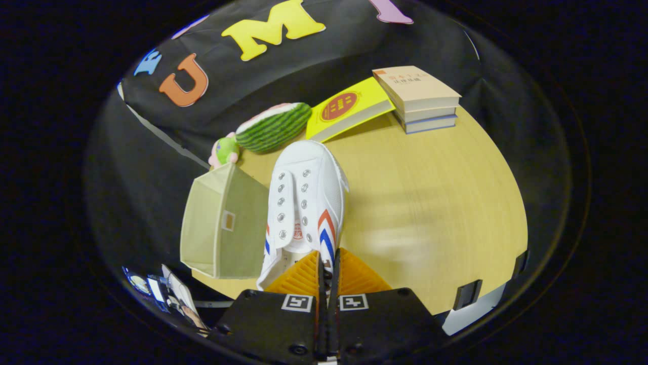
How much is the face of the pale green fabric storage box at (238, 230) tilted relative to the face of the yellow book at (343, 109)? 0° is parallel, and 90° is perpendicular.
68 degrees.
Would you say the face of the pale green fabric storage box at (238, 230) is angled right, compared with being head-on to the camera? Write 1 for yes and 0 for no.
1
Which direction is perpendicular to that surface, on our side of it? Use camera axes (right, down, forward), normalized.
x=0.95, y=-0.18, z=-0.26
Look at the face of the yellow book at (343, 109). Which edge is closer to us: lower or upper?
Lower.
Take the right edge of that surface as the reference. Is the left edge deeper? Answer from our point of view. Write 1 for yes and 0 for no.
1
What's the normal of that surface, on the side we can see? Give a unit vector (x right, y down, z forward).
x=-0.64, y=-0.34, z=-0.69
